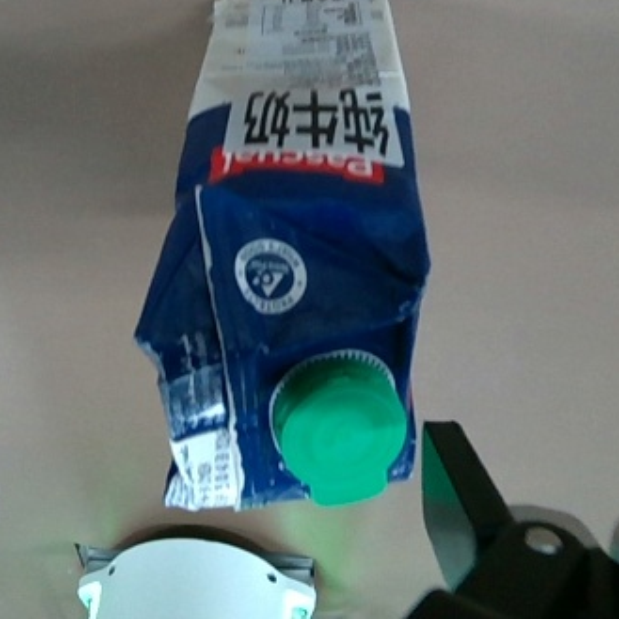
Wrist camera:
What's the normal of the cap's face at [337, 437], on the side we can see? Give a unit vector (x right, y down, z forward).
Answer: (0.13, 0.53, -0.84)
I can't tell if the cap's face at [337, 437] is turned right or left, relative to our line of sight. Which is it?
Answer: Right.
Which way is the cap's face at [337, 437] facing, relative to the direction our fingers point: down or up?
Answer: Down.
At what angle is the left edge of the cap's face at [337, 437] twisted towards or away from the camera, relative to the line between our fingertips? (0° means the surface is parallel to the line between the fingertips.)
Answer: Towards by 3 degrees.
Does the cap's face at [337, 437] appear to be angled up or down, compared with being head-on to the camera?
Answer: Down.
